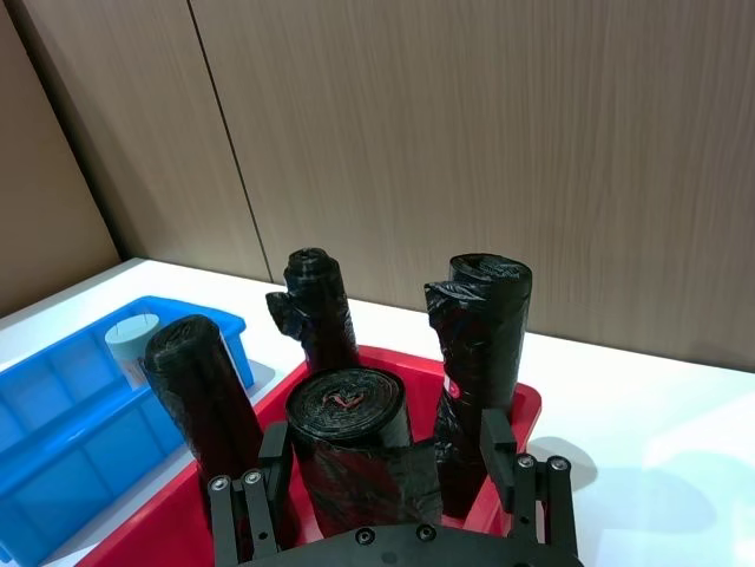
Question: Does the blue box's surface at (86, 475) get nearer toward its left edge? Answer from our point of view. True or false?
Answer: True.

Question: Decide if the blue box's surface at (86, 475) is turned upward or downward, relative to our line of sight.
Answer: Down.

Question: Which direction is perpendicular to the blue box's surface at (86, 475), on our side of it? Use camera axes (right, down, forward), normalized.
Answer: (0.84, 0.19, -0.51)

